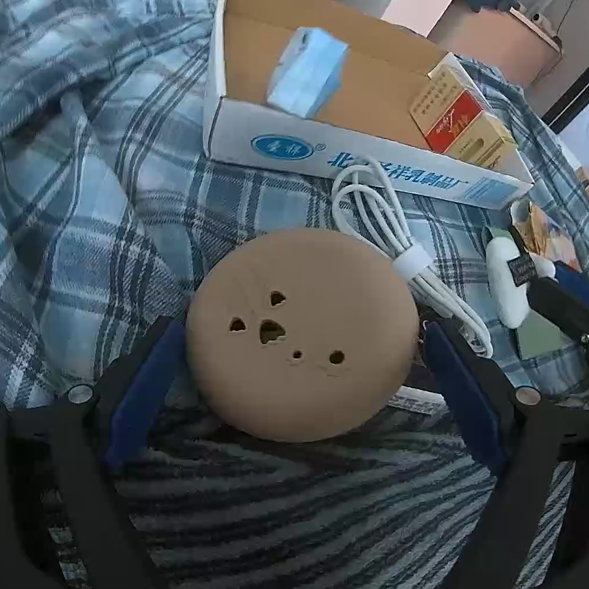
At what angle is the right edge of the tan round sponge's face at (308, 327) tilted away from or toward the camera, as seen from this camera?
0 degrees
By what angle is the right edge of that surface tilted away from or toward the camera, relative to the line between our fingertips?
1 degree toward the camera
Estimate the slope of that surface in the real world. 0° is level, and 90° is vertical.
22 degrees
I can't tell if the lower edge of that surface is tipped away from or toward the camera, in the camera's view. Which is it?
Toward the camera
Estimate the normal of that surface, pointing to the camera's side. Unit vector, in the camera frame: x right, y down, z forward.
[-0.03, -0.42, -0.91]
